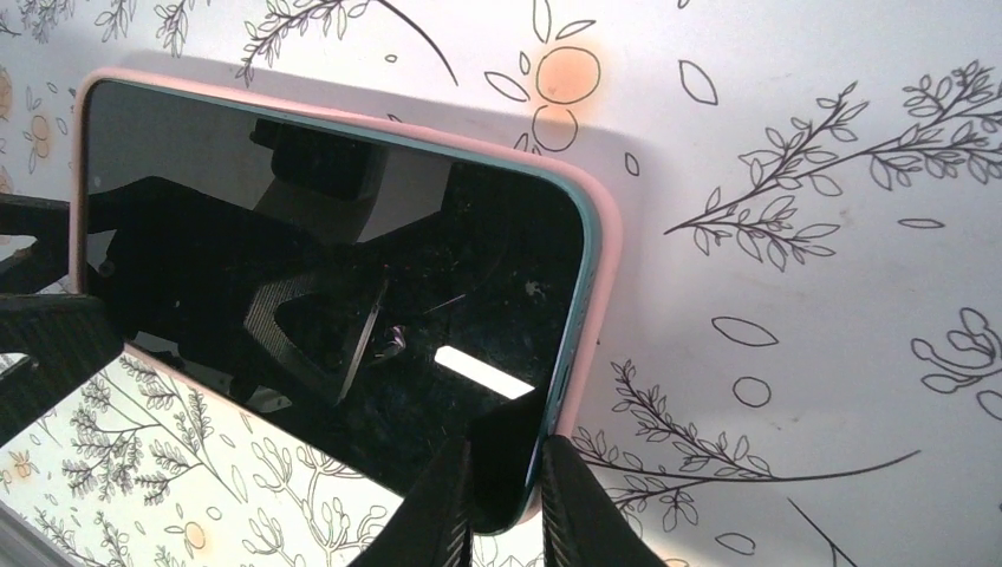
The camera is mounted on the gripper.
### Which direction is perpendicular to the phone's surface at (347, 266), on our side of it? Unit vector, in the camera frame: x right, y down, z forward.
(-0.38, 0.13, -0.92)

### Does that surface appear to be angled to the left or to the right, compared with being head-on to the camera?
left

